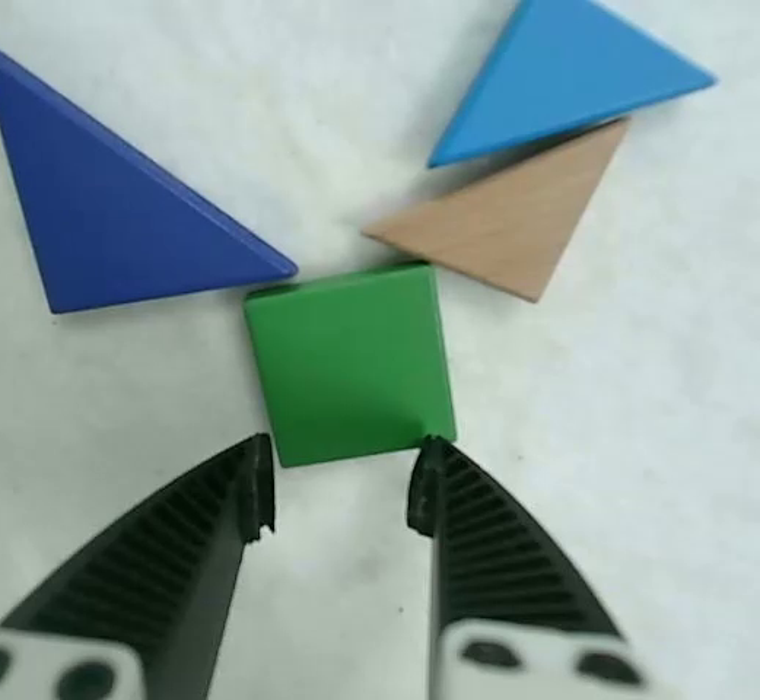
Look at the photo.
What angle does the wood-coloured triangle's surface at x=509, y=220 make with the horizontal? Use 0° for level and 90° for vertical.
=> 1°
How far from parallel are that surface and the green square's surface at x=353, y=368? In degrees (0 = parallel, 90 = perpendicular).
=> 2°
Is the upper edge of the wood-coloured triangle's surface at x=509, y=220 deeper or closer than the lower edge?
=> closer
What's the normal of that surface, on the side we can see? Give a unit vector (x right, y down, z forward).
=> [0.01, 0.32, -0.95]
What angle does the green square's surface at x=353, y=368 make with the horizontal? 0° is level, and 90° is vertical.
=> 1°
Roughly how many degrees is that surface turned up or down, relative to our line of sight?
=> down by 21°
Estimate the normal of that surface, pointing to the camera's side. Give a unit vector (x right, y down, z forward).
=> [0.04, 0.33, -0.94]
